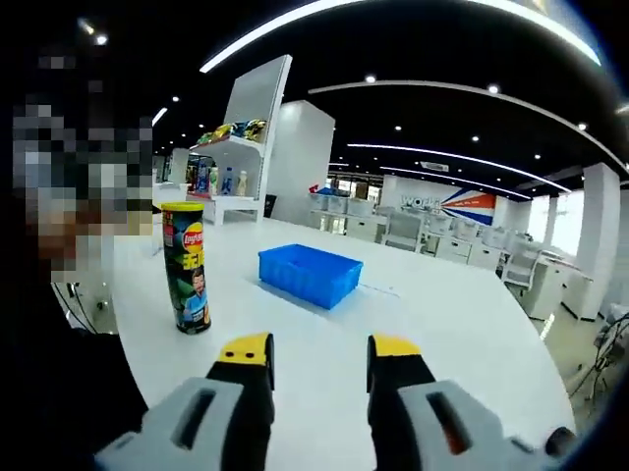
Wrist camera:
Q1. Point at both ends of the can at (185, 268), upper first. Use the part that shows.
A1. (185, 202) and (194, 333)

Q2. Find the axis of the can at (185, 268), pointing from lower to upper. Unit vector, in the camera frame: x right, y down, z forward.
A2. x=0.15, y=-0.97, z=-0.20

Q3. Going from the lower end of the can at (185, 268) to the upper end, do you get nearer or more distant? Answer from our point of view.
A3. Nearer.

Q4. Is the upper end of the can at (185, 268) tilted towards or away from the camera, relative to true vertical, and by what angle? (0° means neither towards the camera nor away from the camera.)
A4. Towards the camera by 1°.

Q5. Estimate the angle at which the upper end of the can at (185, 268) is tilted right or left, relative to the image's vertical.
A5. Left by 4°.

